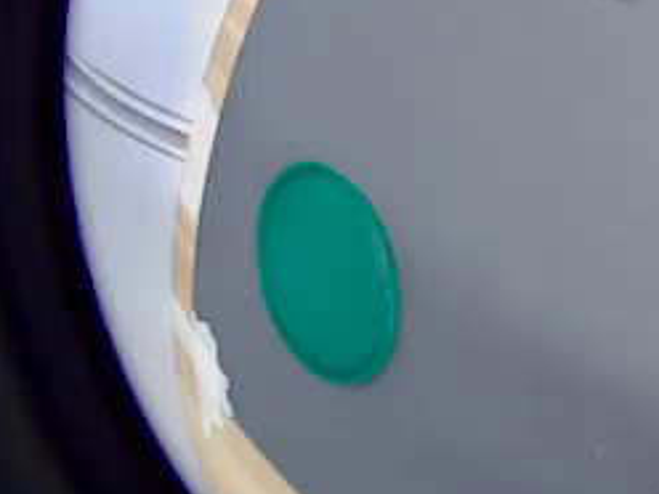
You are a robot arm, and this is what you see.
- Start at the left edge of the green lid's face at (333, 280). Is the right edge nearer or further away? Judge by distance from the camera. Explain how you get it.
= Normal (right, down, forward): x=-0.60, y=-0.03, z=-0.80
Result: nearer
